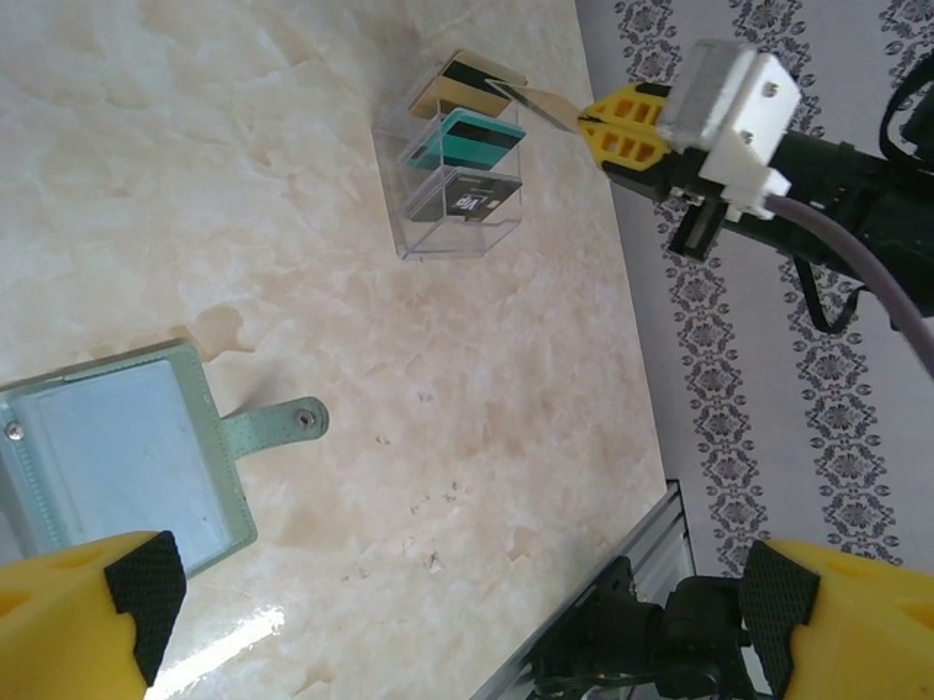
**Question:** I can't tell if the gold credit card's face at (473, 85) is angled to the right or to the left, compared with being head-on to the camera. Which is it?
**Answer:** right

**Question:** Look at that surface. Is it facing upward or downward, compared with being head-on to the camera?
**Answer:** down

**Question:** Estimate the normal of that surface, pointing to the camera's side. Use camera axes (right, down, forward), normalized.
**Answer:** (0.61, 0.68, -0.39)

